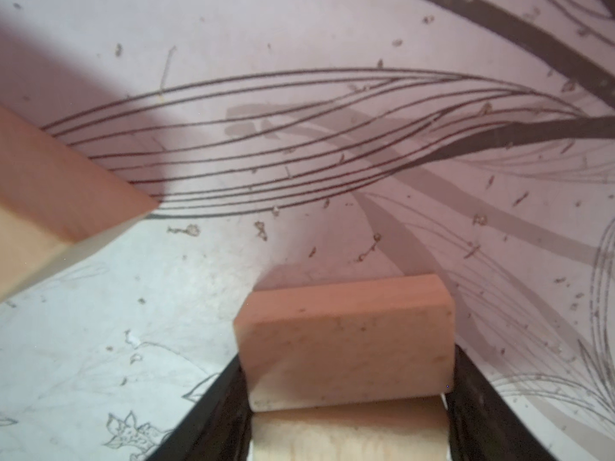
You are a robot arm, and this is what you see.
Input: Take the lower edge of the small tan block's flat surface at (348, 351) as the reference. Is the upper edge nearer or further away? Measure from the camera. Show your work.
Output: Normal (right, down, forward): [-0.13, 0.33, -0.94]
Result: nearer
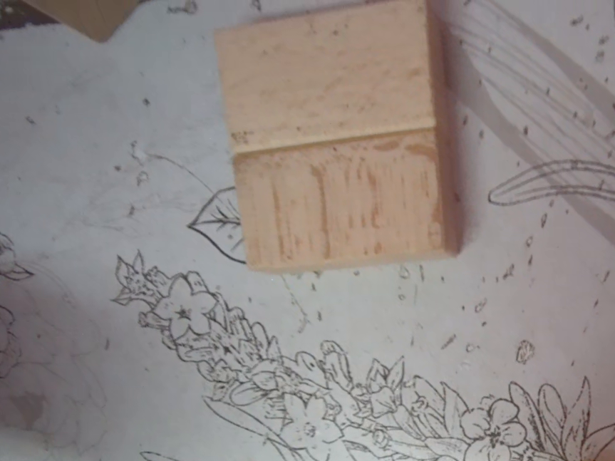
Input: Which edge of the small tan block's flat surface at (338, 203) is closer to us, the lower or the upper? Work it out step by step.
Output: Normal (right, down, forward): [-0.51, -0.14, -0.85]
Result: the lower edge
